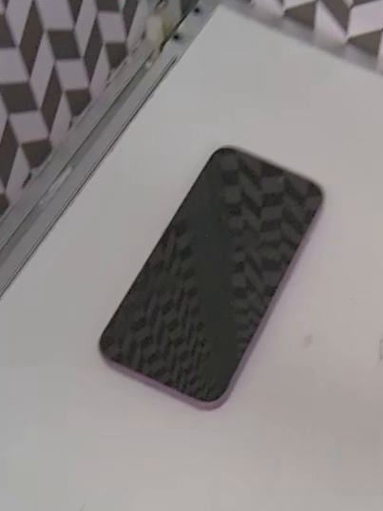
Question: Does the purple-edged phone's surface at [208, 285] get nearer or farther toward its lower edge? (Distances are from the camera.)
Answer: nearer

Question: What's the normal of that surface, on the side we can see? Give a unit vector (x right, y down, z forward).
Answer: [-0.07, -0.60, -0.80]

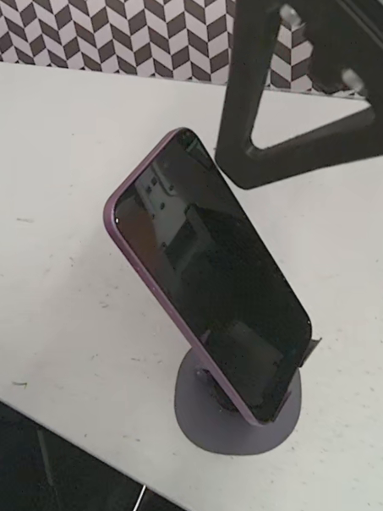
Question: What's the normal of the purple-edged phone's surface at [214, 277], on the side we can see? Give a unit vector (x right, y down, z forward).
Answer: [0.66, -0.04, -0.75]

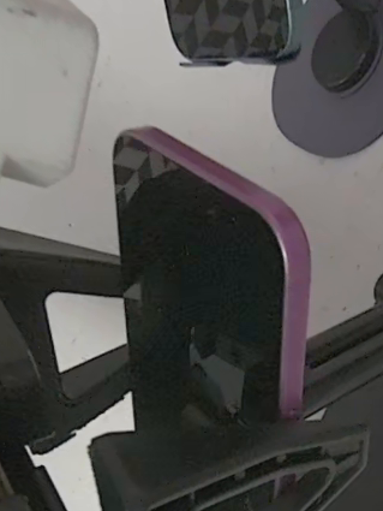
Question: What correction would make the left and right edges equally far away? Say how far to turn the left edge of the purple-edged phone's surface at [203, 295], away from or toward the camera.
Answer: turn it 52 degrees toward the camera

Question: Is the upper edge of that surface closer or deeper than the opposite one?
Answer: closer

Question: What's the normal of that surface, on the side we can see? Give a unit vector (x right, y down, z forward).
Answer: [-0.78, 0.20, -0.59]

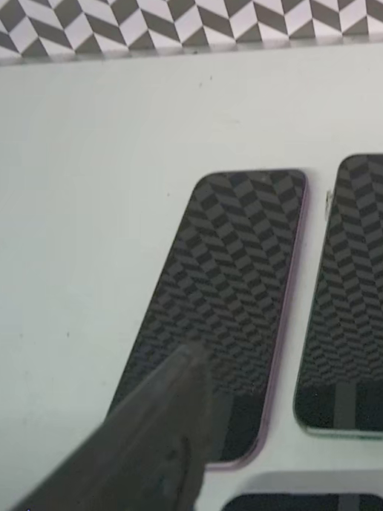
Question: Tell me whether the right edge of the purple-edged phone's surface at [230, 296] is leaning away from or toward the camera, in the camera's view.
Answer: toward the camera

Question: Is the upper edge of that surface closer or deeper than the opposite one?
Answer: deeper

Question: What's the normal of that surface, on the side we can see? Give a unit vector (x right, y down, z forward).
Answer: [-0.34, -0.53, -0.78]

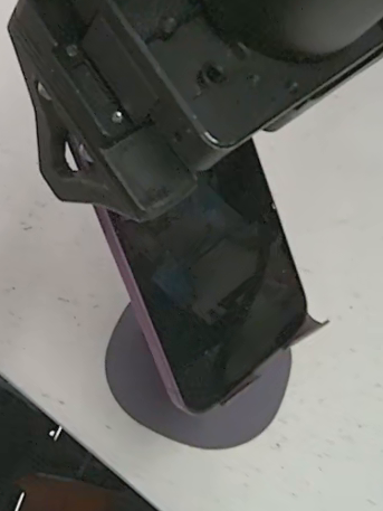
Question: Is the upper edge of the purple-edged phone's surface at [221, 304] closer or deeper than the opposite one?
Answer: closer

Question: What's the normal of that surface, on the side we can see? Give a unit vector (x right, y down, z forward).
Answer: [0.58, 0.36, -0.73]

